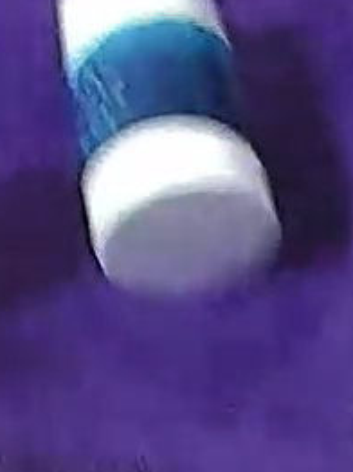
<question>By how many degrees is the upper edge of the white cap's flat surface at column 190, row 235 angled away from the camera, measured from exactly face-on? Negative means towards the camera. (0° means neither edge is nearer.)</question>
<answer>-48</answer>
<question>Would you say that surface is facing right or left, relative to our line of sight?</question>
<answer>Right.</answer>
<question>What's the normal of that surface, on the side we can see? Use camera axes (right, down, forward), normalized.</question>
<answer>[0.12, 0.74, -0.66]</answer>
